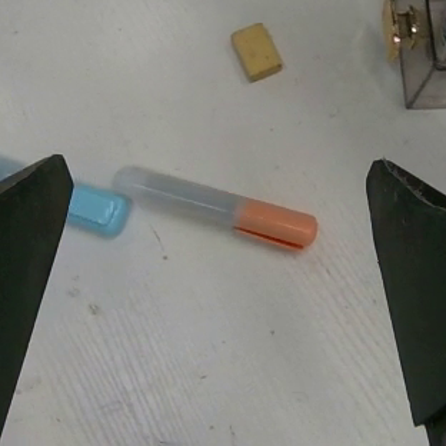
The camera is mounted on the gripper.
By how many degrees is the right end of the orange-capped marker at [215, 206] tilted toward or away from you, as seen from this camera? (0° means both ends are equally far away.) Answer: 16 deg toward me.
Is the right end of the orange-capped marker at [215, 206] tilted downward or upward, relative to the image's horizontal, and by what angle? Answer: 16 deg downward.
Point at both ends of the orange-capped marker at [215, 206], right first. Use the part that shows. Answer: [316, 236] and [114, 177]
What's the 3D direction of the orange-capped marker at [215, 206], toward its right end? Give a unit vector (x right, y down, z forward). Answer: [0.93, 0.28, -0.25]
